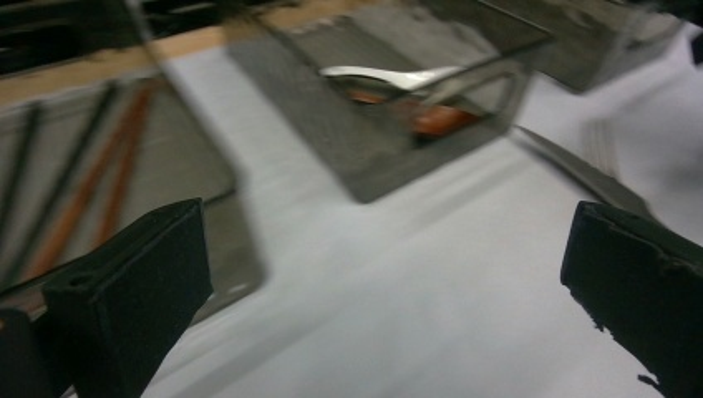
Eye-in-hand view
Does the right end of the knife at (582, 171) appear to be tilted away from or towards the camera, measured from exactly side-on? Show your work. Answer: Ends: right (661, 222); left (516, 129)
Axis, left to right (right, down, forward): (0.56, 0.62, -0.54)
Result: towards the camera
